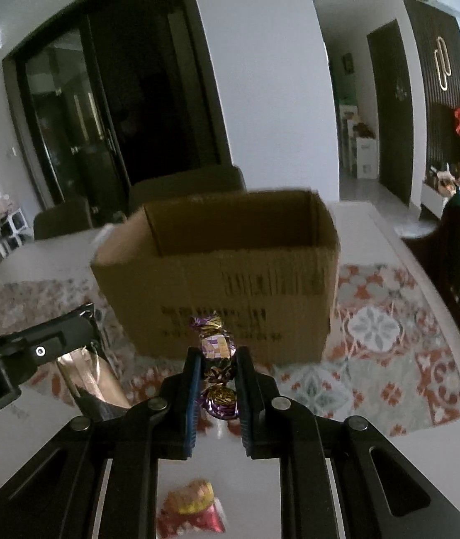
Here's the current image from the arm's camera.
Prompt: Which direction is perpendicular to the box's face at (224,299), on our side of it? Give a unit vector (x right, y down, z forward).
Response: [-0.15, 0.60, -0.79]

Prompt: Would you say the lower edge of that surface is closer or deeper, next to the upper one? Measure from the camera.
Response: deeper

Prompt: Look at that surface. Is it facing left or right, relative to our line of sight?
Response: left

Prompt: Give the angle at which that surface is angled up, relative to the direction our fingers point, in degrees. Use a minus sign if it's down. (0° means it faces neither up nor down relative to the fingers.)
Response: -26

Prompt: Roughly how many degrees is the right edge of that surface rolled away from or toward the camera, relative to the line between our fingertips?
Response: toward by 11 degrees

